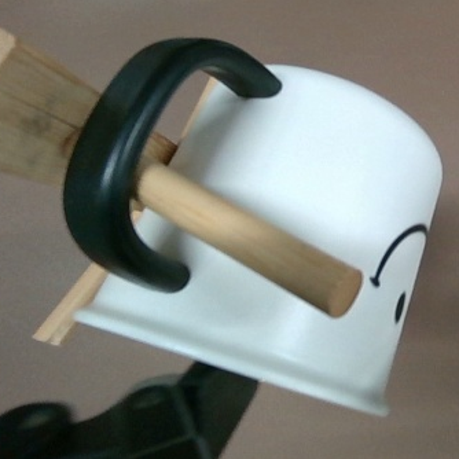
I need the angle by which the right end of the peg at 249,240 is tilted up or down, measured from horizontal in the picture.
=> 30 deg down.
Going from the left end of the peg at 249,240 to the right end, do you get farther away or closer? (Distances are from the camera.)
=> Closer.
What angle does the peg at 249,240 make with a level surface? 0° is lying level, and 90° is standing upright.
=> 17 deg.
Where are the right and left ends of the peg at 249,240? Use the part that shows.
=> 355,300 and 135,174
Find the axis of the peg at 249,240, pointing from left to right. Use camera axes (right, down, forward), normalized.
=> (0.71, 0.43, -0.56)
